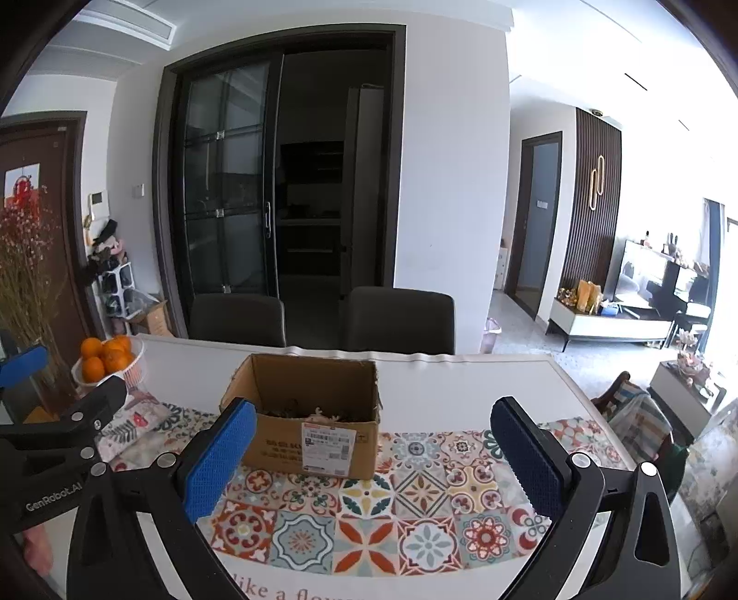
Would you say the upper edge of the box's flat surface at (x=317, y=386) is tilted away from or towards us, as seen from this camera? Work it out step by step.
Normal (right, down, forward): [-0.02, 0.37, -0.93]
Result: Towards.
